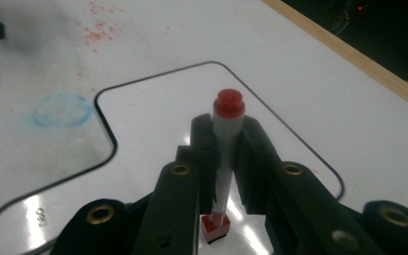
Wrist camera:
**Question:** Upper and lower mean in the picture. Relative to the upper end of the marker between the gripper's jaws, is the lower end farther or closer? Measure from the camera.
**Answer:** Farther

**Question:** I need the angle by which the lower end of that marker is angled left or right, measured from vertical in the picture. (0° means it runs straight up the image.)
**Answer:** 6 degrees left

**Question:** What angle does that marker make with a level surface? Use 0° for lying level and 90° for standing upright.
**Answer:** 73 degrees

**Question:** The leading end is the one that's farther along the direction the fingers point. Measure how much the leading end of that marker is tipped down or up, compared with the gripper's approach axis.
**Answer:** 74 degrees down

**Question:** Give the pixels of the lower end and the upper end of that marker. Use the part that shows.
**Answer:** column 215, row 243 and column 232, row 89

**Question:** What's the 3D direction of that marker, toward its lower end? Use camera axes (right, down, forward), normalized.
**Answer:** (-0.03, 0.82, 0.56)

